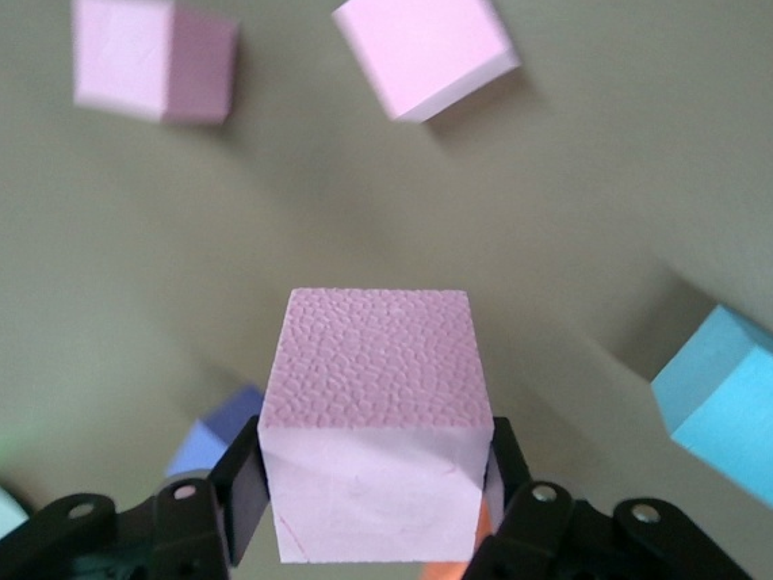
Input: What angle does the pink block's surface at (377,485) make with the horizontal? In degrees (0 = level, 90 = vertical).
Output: 22 degrees
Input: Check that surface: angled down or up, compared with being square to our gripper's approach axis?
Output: Down
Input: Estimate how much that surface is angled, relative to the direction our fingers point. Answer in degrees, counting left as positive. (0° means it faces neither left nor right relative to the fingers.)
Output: -2
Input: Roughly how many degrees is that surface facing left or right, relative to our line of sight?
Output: Left by 1 degree
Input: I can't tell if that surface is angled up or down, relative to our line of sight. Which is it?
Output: Down
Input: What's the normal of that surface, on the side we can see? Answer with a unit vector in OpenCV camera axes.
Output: (-0.01, 0.51, -0.86)
